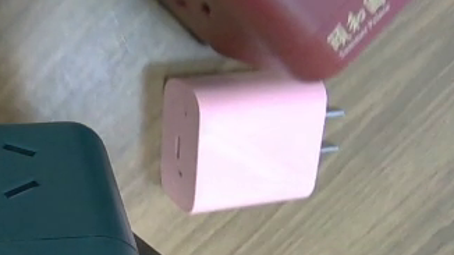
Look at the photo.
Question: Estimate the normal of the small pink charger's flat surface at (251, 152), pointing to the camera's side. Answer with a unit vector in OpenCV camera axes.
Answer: x=0.47, y=0.32, z=-0.83

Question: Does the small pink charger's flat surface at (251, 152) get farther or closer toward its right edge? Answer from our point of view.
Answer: Farther

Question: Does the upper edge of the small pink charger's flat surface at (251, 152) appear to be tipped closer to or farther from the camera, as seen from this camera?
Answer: Closer to the camera

